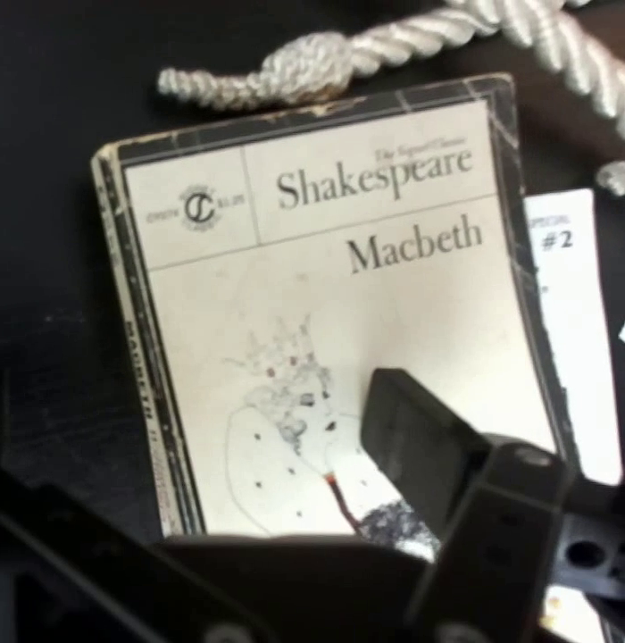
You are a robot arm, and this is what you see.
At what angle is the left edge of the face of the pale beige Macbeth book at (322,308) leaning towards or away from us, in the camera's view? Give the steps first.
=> Normal (right, down, forward): [0.50, 0.01, -0.87]
Result: Towards us by 31 degrees
